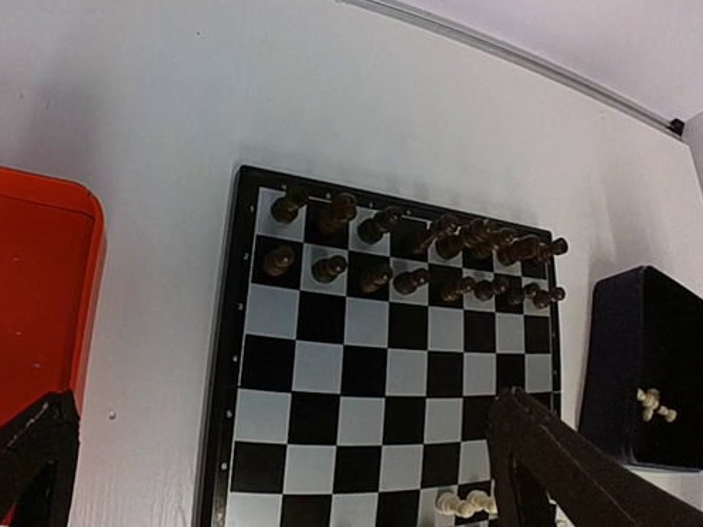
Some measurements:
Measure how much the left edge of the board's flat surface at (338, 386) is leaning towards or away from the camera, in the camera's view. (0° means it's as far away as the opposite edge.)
23° towards
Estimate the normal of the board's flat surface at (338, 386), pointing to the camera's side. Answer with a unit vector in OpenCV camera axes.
x=0.42, y=-0.24, z=-0.88
